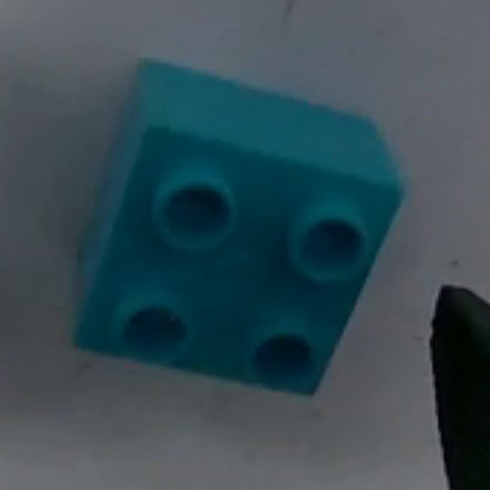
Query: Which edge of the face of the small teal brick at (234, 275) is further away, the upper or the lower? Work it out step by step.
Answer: Normal (right, down, forward): (0.06, 0.49, -0.87)
Result: Lower.
